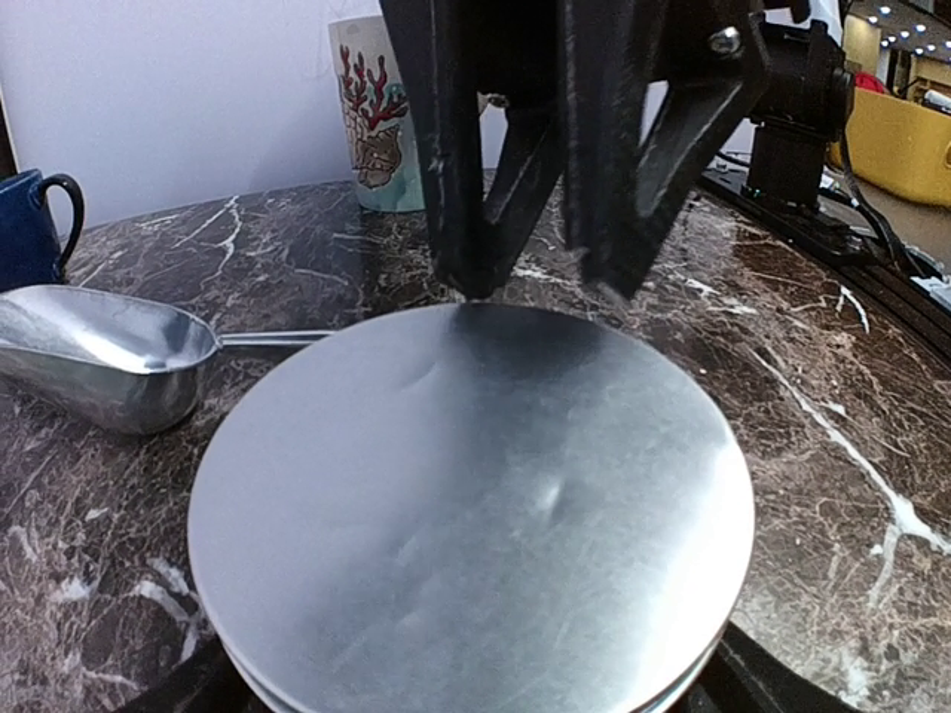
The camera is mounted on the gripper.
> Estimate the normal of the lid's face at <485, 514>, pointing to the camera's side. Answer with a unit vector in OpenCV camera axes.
[-0.02, -0.74, -0.67]
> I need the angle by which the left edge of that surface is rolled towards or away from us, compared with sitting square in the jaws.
0°.
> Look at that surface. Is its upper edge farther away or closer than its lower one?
Farther away.
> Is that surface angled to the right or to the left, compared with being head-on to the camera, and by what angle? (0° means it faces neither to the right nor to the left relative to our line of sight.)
0°.
